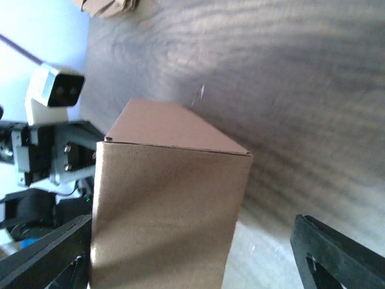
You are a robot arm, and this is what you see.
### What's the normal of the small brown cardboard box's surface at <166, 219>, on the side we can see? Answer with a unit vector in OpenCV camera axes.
[0.15, 0.23, -0.96]

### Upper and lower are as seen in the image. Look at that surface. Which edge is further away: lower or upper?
the lower edge

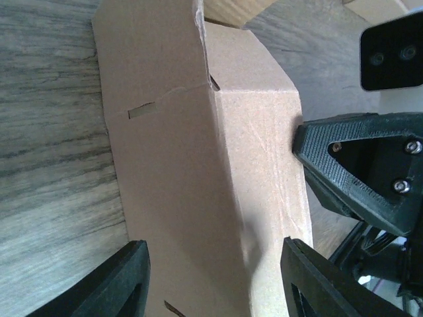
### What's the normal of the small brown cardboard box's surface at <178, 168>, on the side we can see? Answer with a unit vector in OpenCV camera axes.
[-0.72, 0.18, -0.68]

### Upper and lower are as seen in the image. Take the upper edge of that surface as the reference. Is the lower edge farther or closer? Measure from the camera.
farther

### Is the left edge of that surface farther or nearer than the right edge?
farther

